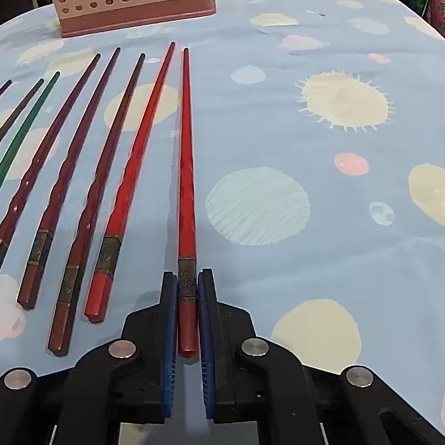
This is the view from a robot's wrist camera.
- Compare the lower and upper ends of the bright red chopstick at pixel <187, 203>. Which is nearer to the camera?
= the lower end
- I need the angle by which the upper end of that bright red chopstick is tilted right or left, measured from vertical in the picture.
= 1° left
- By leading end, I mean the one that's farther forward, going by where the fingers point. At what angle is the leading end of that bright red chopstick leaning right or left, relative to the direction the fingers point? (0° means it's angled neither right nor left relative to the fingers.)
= 1° left
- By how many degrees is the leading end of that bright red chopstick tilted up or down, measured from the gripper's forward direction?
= 33° up
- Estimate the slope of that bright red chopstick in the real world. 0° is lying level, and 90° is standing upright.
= 3°
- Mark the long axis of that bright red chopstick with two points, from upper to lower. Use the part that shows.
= <185, 48> and <188, 357>
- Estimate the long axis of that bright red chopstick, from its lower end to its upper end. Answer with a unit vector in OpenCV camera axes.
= [-0.07, -0.78, 0.62]
